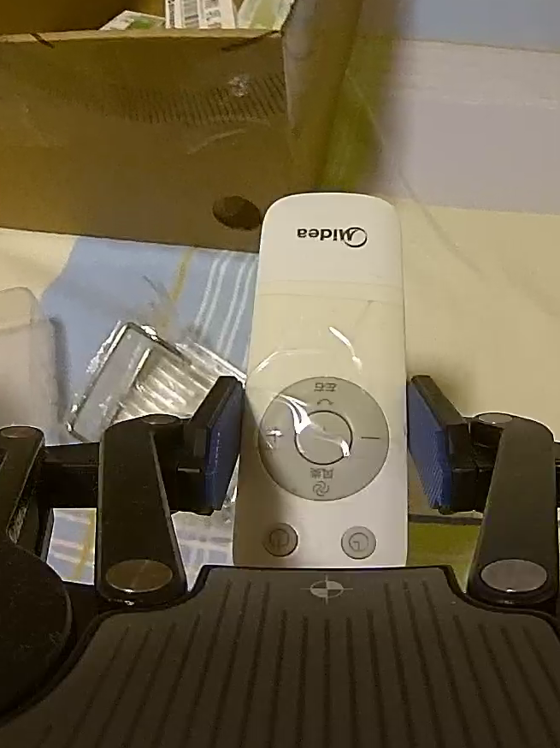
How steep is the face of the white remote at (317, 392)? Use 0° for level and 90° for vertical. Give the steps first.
Normal (right, down, forward): [-0.08, -0.40, -0.91]
Up: [-0.10, -0.49, -0.86]
Result: 6°
